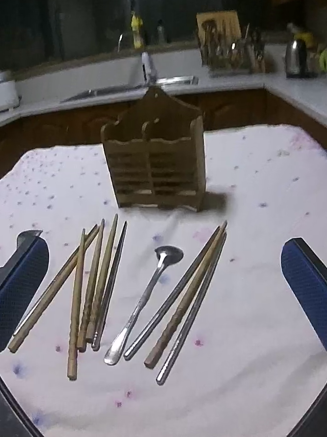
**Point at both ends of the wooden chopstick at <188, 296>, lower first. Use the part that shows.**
<147, 367> and <225, 220>

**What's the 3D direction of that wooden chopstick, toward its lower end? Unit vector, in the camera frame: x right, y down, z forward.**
[-0.43, 0.56, -0.71]

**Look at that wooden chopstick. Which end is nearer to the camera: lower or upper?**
lower

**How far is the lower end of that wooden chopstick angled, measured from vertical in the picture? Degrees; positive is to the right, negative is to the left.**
-28

